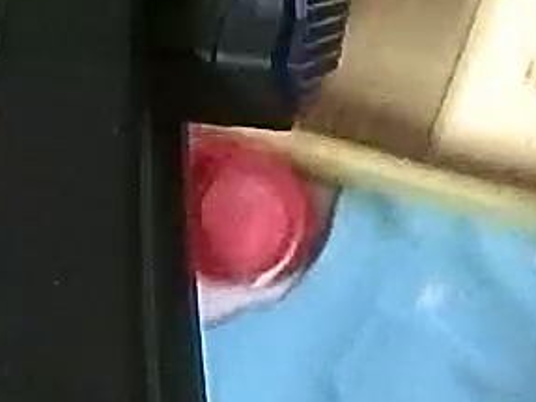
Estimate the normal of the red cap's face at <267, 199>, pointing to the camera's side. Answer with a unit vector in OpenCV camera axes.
(-0.43, 0.12, -0.89)

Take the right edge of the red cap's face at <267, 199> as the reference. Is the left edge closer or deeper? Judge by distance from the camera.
deeper

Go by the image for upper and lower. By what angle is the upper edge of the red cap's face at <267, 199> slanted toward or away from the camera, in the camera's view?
toward by 8 degrees

